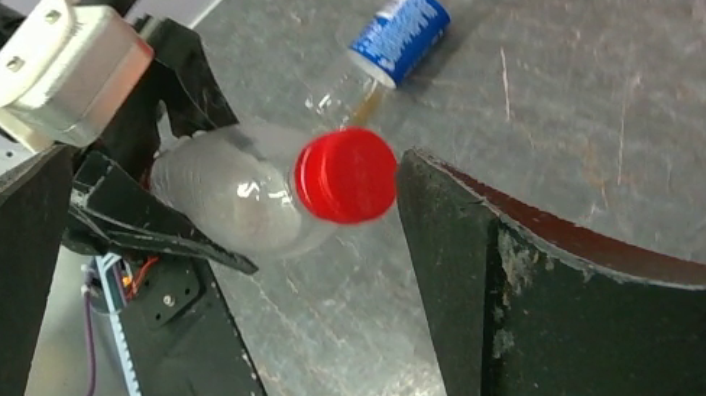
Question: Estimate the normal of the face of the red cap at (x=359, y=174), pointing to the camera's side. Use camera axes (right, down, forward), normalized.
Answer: (0.47, 0.00, -0.88)

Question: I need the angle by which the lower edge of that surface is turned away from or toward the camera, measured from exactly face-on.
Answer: toward by 3 degrees

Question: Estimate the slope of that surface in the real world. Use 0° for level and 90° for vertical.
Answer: 57 degrees

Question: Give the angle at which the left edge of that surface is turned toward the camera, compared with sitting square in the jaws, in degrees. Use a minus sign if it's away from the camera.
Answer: 17

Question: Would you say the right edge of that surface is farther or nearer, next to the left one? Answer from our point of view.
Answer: farther

